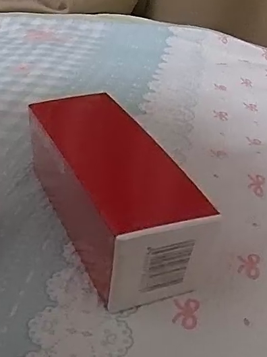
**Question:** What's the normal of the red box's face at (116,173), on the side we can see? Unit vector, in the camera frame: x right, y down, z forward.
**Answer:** (0.07, -0.79, -0.61)

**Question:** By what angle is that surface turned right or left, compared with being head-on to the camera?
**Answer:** 3 deg right

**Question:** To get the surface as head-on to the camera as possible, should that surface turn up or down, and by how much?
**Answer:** turn it 53 deg down

